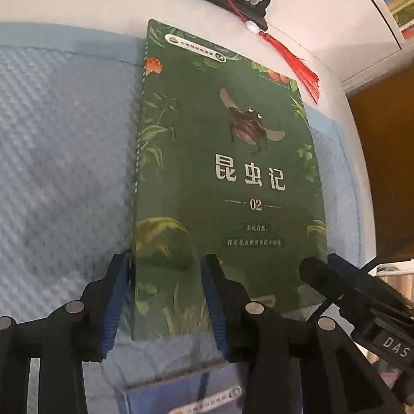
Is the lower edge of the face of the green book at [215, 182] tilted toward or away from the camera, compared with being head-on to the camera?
toward
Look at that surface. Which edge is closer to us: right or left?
left
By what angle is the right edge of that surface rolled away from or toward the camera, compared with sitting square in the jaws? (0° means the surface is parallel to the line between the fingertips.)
away by 21°
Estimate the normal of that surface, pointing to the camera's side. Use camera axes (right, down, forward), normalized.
x=0.52, y=-0.17, z=-0.84
